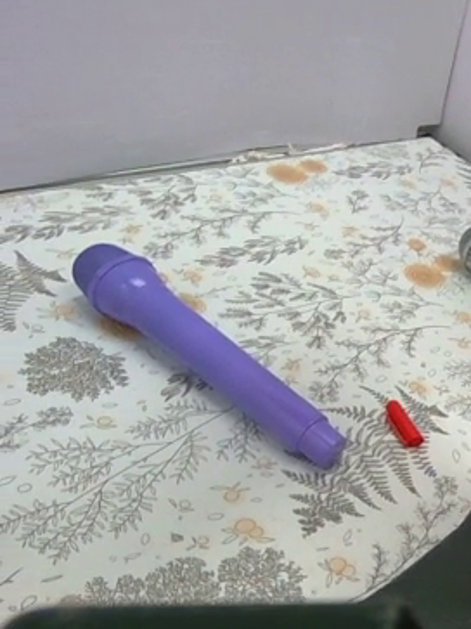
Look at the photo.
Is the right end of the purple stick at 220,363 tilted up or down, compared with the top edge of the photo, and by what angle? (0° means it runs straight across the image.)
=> 39° down
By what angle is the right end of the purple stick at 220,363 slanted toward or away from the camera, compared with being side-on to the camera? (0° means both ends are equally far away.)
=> 31° toward the camera
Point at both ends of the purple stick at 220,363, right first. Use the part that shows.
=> 339,458 and 82,252
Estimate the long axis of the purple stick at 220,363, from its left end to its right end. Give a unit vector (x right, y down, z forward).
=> [0.66, 0.55, -0.52]
